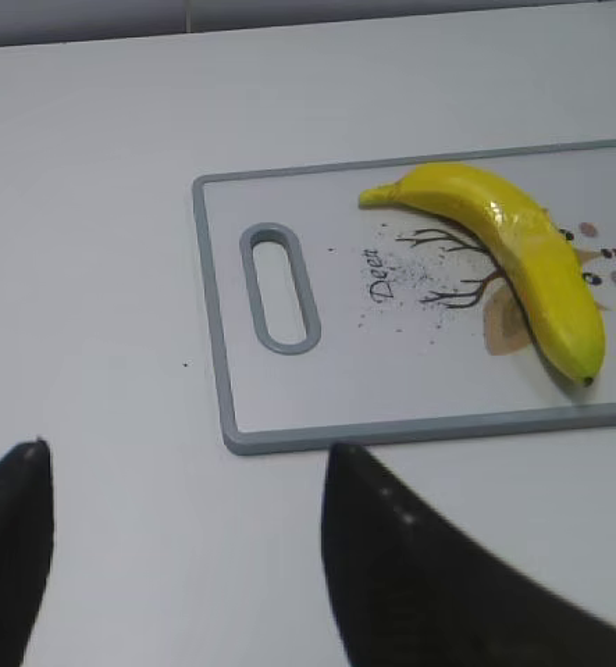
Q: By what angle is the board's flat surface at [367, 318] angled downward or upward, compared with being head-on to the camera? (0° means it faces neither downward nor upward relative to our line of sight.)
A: 39° up
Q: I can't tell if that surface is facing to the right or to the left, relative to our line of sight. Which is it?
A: right
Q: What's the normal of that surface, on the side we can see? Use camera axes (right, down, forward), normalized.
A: [0.09, -0.61, -0.79]
